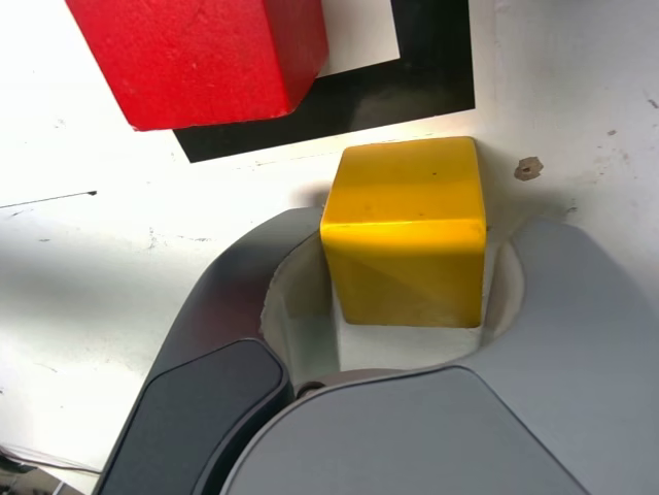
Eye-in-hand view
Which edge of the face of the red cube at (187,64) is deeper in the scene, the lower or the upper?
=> lower
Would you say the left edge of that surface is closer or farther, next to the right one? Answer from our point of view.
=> farther
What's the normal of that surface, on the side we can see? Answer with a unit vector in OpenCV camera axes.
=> (-0.18, 0.67, -0.72)
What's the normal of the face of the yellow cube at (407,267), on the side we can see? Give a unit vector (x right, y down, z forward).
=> (-0.21, 0.64, -0.73)
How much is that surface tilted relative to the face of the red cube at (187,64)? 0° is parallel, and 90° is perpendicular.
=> 3°
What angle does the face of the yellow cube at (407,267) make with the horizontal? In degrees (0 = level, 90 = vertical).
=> 2°
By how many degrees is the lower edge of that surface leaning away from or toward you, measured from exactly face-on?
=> away by 43°
